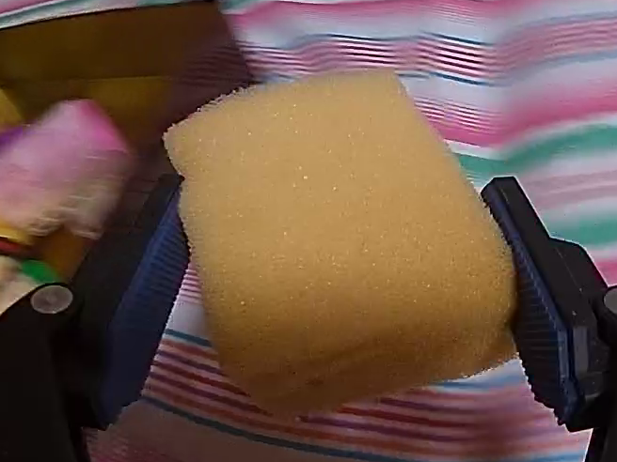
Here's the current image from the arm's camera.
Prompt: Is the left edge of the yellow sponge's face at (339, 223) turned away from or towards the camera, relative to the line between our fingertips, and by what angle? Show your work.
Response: Normal (right, down, forward): [-0.07, -0.54, -0.84]
Line between the fingertips: [1.00, 0.01, -0.04]
Result: Away from the camera by 2 degrees

